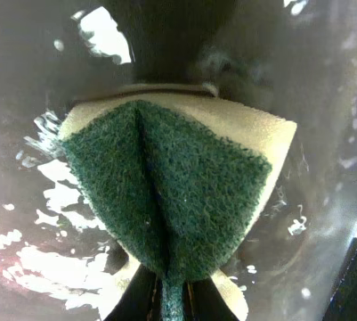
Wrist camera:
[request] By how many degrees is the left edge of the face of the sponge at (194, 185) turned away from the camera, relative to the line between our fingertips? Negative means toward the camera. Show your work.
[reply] Normal (right, down, forward): (-0.39, 0.23, -0.89)
Line between the fingertips: (1.00, 0.01, 0.02)
Result: 24
